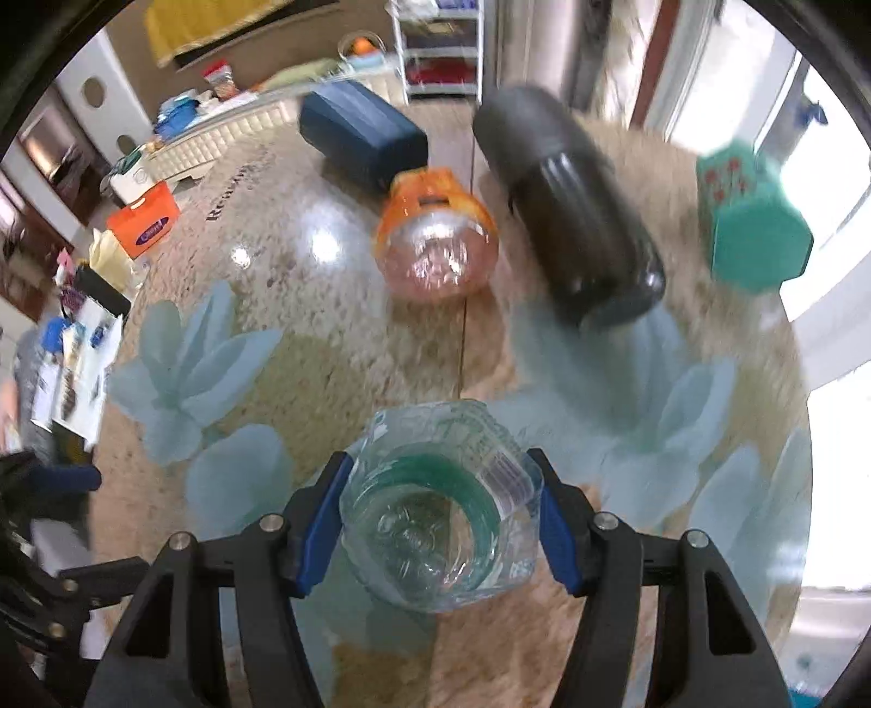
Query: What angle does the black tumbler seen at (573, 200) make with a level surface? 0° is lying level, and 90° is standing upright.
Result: 9°
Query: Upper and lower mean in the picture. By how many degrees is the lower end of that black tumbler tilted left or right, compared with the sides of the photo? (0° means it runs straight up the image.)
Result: 28° right
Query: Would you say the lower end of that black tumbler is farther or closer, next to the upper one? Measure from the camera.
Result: closer
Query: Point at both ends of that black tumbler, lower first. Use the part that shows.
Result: (626, 322) and (502, 88)
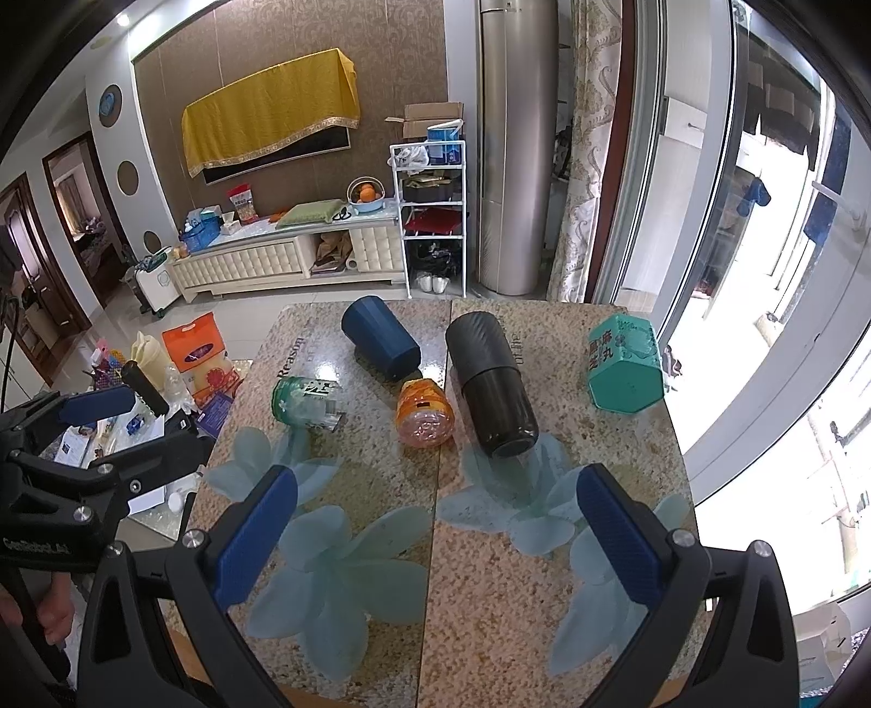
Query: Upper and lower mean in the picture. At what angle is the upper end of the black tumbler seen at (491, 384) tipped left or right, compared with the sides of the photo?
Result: 18° left
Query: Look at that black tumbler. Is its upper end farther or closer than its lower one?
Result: farther
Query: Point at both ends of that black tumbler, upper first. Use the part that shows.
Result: (467, 313) and (513, 456)
